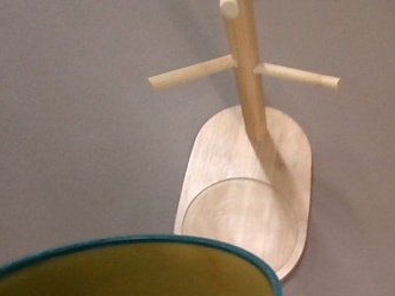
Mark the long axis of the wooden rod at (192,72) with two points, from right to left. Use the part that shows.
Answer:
(233,60) and (150,85)
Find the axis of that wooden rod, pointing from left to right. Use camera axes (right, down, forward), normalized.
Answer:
x=0.83, y=-0.38, z=0.41
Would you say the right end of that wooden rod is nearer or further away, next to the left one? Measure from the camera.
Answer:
further away
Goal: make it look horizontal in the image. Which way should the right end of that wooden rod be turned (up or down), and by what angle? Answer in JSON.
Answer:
{"turn": "down", "degrees": 16}
